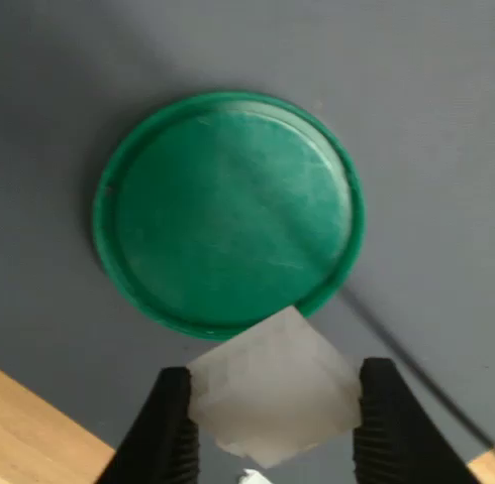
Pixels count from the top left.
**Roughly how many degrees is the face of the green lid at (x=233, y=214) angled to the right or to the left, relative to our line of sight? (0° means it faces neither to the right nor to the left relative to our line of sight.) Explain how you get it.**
Normal (right, down, forward): [0.08, 0.42, -0.90]
Result: 4 degrees to the right

